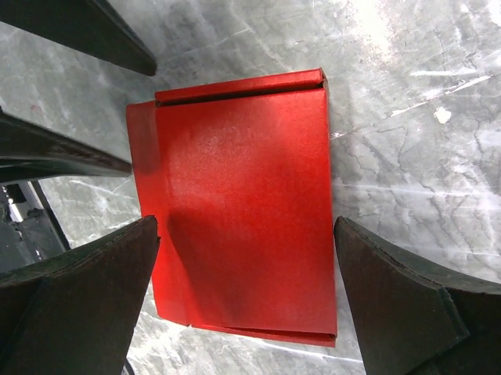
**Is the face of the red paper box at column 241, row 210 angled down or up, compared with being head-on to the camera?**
down

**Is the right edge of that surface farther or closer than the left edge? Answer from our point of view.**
closer

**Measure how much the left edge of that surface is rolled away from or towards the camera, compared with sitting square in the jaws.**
14 deg away

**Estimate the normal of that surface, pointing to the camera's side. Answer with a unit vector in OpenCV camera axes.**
x=-0.27, y=0.23, z=-0.93

